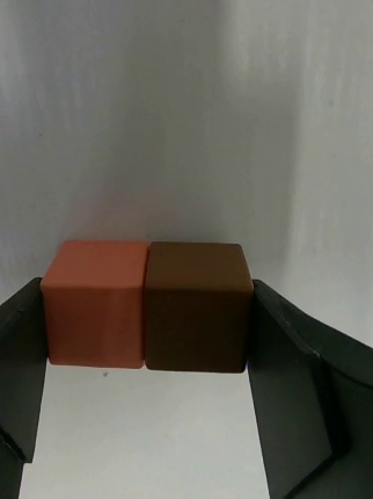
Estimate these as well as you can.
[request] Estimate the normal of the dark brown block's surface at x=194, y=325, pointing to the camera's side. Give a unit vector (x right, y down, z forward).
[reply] (0.02, 0.39, -0.92)
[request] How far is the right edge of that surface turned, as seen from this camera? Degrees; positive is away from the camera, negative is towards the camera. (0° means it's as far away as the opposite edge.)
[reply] 2
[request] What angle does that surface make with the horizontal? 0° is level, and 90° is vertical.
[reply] 5°
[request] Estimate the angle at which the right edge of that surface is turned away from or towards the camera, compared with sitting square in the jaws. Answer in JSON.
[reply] {"direction": "towards", "degrees": 3}
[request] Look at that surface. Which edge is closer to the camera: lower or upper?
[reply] upper
